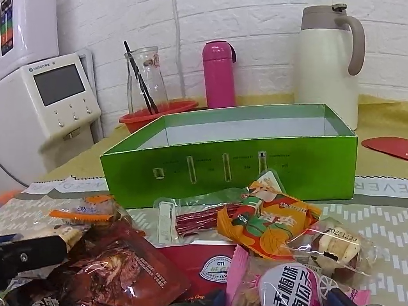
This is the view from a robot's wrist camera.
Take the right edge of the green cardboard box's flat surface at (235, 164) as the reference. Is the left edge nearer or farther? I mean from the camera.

farther

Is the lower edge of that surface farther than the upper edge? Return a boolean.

true

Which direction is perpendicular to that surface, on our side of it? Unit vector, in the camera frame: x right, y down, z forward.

[-0.23, 0.34, -0.91]

